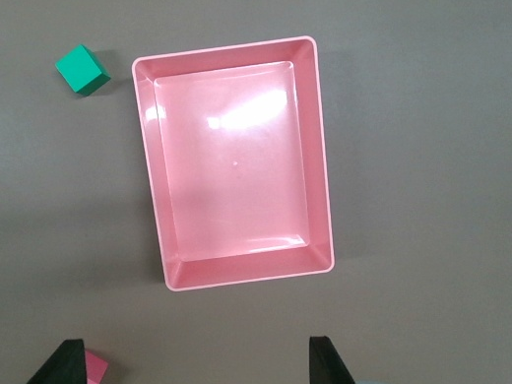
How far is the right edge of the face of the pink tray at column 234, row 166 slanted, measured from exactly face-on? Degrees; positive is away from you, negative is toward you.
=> 2
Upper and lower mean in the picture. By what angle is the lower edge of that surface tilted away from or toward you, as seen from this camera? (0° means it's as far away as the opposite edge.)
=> 5° away from me
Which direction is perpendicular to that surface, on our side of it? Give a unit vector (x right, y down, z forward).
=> x=0.08, y=0.15, z=-0.99
